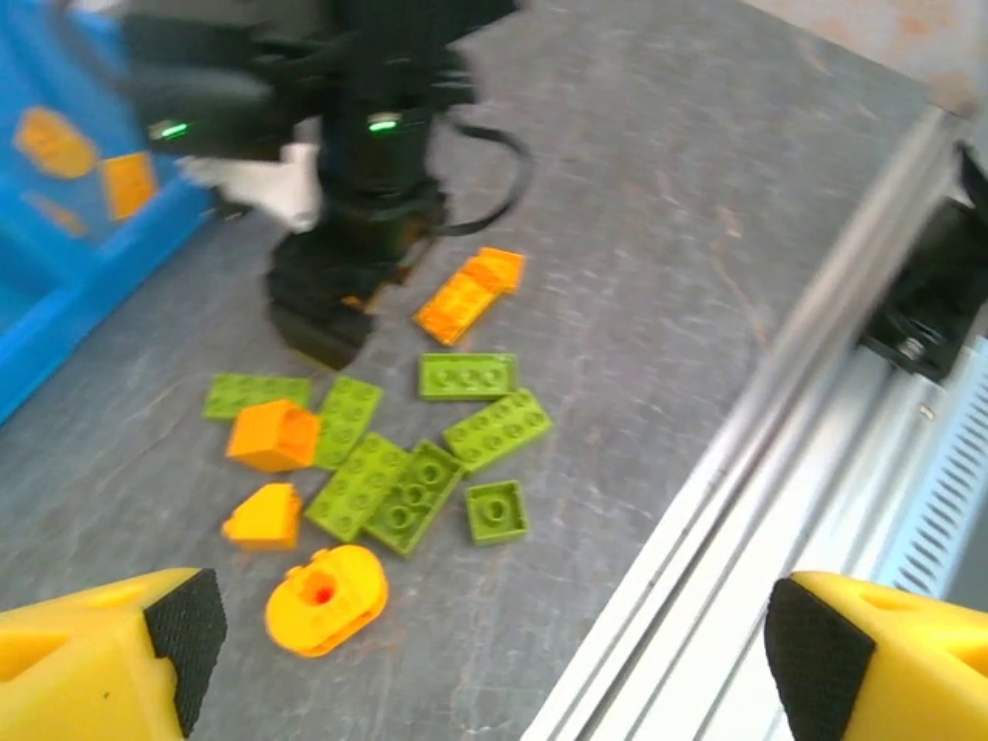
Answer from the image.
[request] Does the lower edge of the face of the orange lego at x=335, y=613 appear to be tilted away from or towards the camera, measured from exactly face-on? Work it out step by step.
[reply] Normal (right, down, forward): x=0.06, y=-0.51, z=-0.86
Result: Towards the camera.
